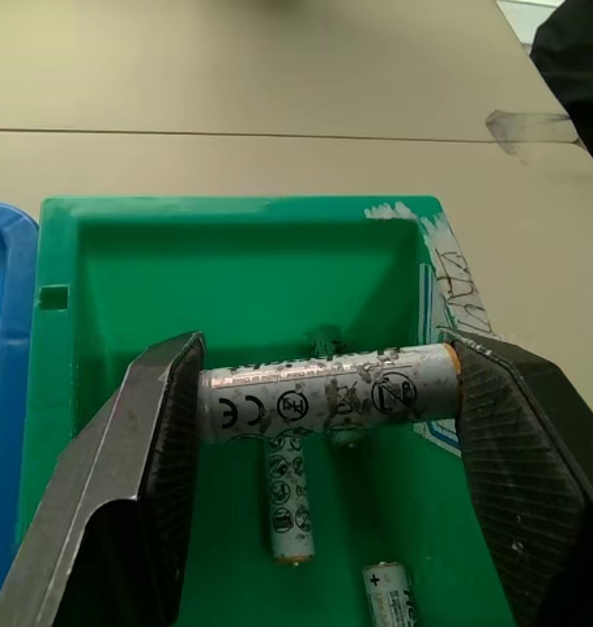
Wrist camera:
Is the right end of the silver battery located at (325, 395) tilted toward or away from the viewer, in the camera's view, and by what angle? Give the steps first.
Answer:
Ends: right (460, 376); left (198, 412)
Axis, left to right (right, down, forward): x=0.98, y=-0.13, z=0.13
Result: 10° away
